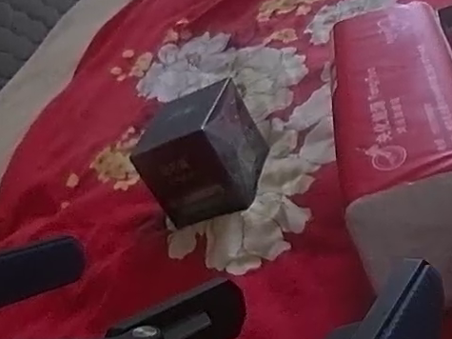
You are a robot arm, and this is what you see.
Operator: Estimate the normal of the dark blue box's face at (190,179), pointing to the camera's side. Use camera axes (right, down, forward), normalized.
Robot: [-0.30, 0.54, -0.78]
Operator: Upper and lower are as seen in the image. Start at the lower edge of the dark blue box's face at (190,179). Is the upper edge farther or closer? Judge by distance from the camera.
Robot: closer
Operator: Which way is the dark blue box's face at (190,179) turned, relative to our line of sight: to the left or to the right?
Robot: left
